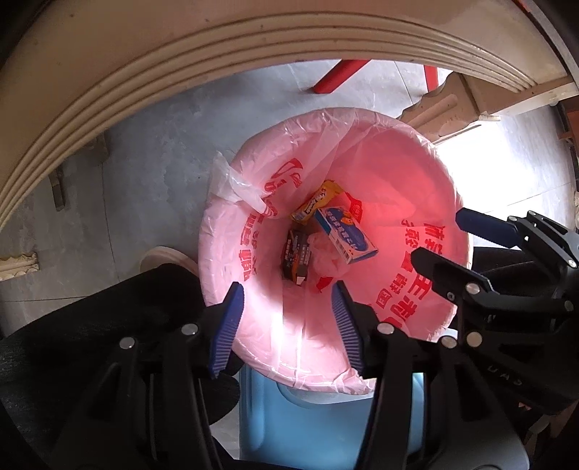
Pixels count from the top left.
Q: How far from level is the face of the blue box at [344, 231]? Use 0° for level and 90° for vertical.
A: 41°.
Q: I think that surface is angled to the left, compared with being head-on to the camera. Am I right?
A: Nope.
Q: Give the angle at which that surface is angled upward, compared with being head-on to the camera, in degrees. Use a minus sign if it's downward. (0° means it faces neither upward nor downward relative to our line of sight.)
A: 40
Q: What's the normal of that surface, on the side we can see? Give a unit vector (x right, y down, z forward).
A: [0.15, -0.59, -0.79]
